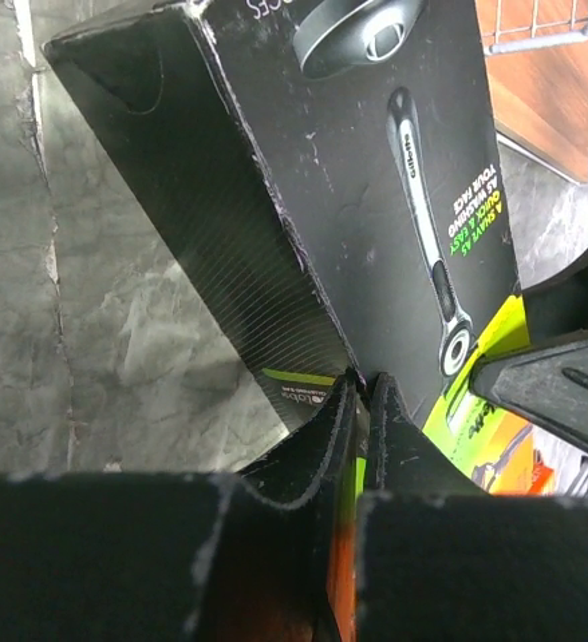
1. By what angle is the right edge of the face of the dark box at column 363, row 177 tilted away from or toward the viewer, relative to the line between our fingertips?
Away by 52°.
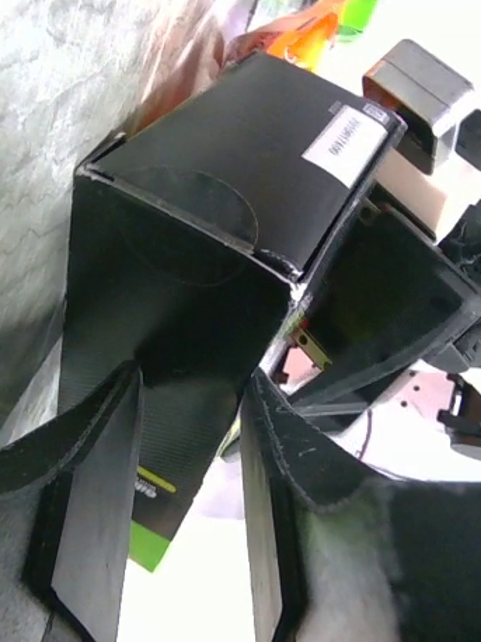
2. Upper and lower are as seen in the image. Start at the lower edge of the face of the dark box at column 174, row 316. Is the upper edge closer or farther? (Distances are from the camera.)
Closer.
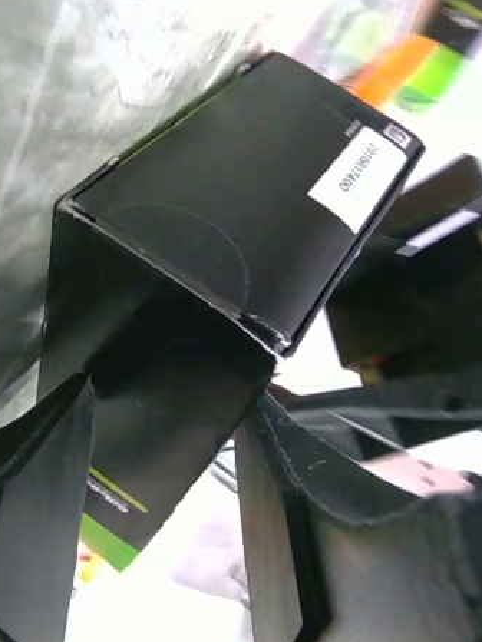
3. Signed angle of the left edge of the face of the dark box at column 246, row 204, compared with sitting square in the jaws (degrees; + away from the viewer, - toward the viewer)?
-17
